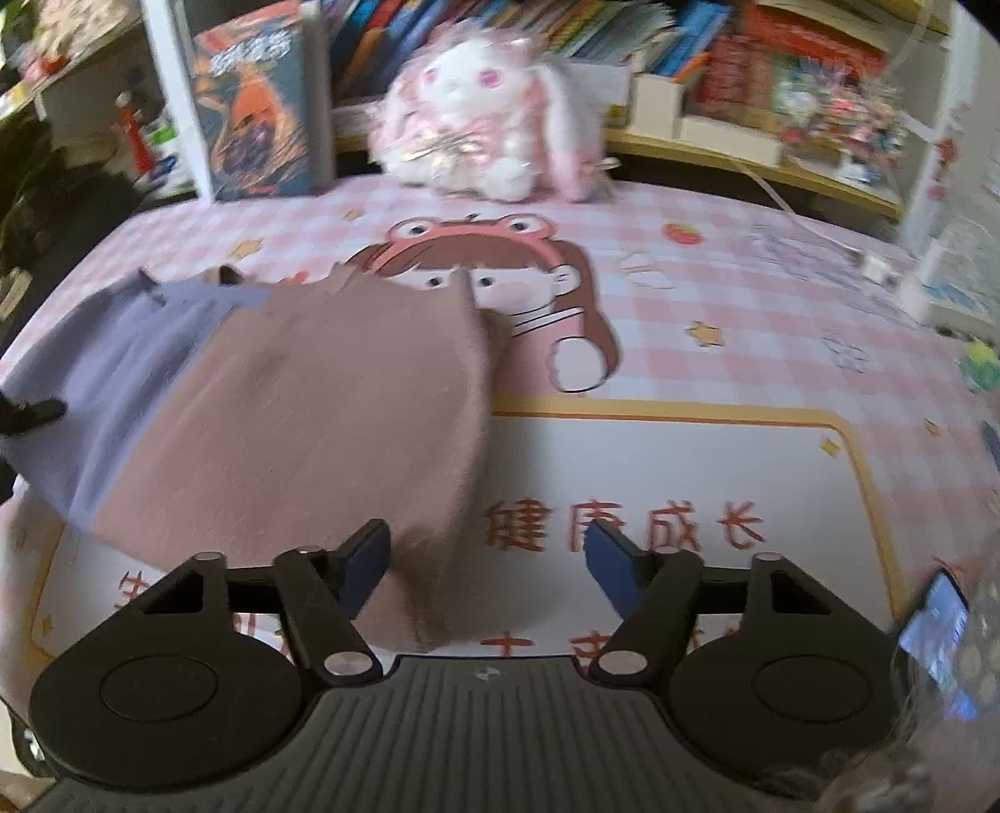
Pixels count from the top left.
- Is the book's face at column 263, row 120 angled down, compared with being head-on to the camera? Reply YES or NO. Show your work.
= Normal (right, down, forward): [-0.27, 0.59, -0.76]
Result: YES
